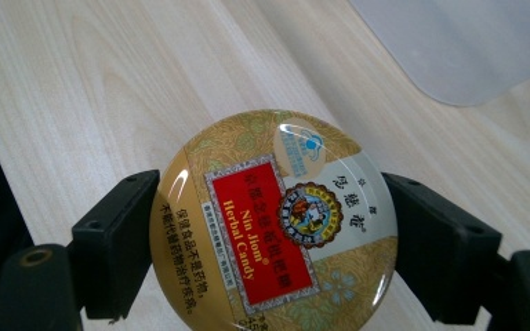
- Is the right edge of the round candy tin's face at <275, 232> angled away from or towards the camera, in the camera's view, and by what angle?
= away by 5 degrees
